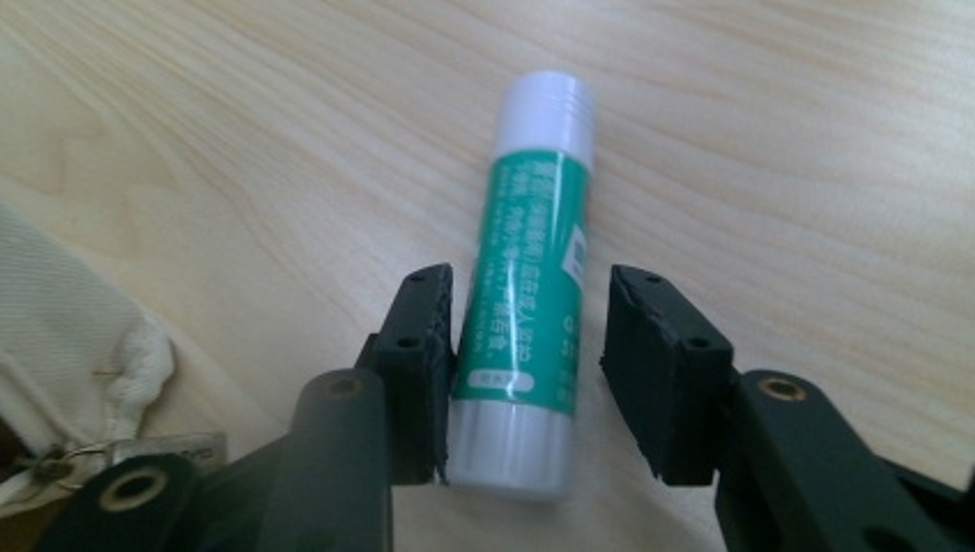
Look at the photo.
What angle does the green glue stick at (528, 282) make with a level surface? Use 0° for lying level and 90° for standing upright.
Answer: 5°
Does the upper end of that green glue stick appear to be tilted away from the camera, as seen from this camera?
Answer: yes
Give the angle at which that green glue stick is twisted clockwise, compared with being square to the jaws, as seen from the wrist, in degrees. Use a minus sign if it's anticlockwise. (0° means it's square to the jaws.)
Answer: 10
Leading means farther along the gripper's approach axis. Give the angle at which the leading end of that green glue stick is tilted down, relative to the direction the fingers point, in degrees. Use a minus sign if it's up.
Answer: -51
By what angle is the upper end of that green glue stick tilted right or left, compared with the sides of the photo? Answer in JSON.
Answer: {"direction": "right", "degrees": 6}
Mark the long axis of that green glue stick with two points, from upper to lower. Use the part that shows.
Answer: (552, 71) and (505, 493)
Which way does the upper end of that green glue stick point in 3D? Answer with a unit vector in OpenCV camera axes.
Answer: (0.13, -0.92, 0.36)
